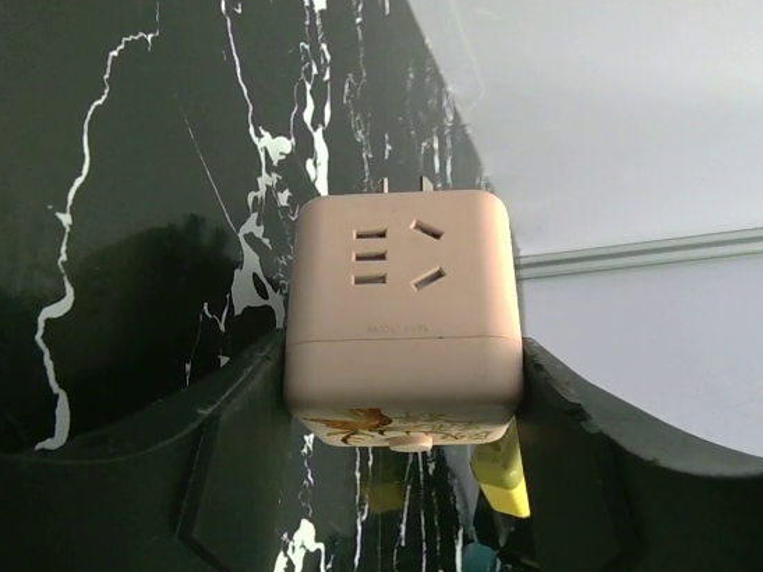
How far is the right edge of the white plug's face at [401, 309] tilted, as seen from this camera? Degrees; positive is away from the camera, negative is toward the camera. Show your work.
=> Normal (right, down, forward): x=-0.07, y=-0.39, z=-0.92
Result: -2
